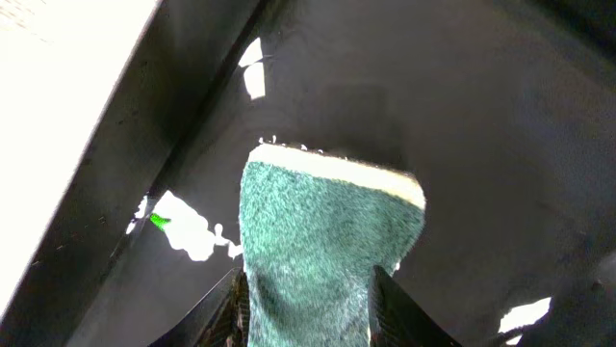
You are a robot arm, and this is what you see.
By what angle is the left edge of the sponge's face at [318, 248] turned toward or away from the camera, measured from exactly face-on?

Away from the camera by 4 deg.

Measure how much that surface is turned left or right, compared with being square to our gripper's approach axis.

Left by 5 deg.

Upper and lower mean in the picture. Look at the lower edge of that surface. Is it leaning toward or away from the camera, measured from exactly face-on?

Away from the camera.

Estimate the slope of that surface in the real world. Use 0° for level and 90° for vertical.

3 deg.

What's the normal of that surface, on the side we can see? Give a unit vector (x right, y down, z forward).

(-0.09, 0.24, -0.97)

